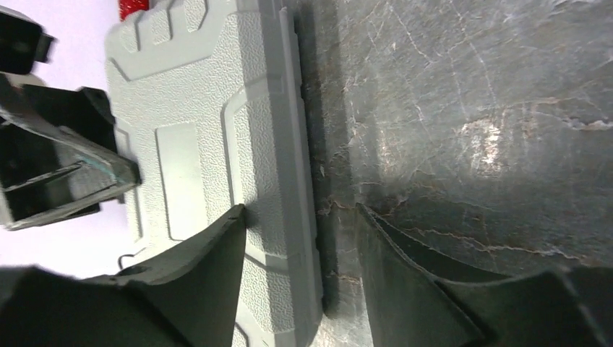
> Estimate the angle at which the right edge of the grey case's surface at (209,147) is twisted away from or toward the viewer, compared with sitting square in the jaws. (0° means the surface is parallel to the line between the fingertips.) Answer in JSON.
{"direction": "toward", "degrees": 33}
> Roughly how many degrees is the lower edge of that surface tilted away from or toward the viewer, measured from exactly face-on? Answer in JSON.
{"direction": "away", "degrees": 4}
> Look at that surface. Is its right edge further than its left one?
No.
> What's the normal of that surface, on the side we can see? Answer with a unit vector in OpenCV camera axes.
[-0.55, 0.11, -0.83]
